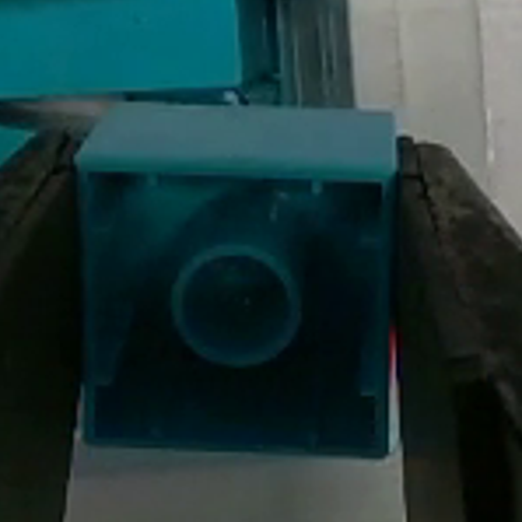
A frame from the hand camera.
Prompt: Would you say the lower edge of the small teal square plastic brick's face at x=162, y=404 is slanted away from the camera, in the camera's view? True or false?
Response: true

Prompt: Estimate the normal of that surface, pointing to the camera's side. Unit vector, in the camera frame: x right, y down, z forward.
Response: (-0.04, 0.38, -0.92)

